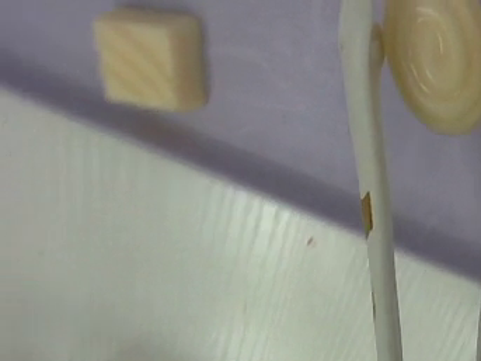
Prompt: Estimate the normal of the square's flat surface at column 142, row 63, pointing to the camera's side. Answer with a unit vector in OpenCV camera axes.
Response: (-0.29, 0.25, -0.92)

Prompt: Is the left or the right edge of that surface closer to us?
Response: right

